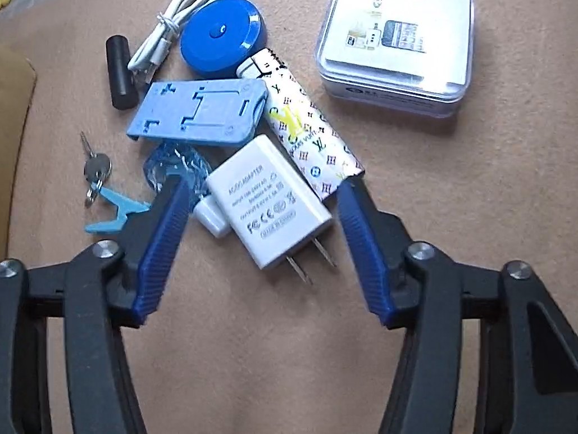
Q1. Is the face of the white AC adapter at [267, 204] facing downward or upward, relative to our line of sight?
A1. Up

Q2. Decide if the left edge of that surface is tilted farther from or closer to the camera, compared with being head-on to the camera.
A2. Farther

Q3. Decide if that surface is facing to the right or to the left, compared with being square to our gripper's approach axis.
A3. Left

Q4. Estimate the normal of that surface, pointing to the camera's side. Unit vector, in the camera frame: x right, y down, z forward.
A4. (-0.24, -0.10, -0.97)

